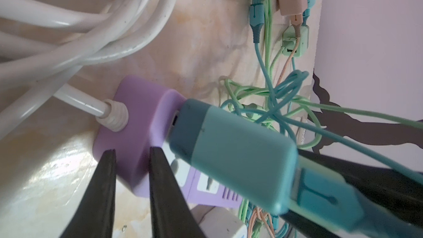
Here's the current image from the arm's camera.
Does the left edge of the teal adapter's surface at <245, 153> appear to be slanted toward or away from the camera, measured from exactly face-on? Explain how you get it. Normal (right, down, forward): (-0.27, -0.22, -0.94)
Result: Away from the camera.
